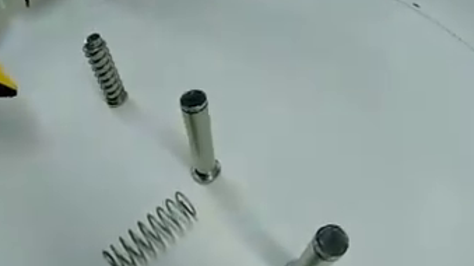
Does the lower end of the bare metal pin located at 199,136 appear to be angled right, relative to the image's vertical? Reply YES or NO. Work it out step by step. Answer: Ends: lower 207,183; upper 191,90
Result: YES
